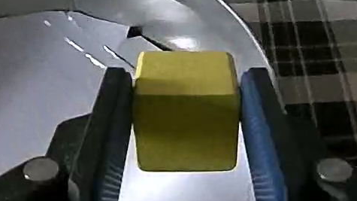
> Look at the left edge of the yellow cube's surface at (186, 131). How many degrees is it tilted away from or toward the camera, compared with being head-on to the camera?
1 deg away from the camera
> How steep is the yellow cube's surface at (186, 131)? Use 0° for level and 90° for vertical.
71 deg
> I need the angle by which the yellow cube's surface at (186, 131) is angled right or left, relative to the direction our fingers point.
2 deg left
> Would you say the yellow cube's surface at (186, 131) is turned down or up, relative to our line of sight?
down
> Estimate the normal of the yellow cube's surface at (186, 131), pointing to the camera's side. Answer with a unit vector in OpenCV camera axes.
[-0.03, 0.49, -0.87]
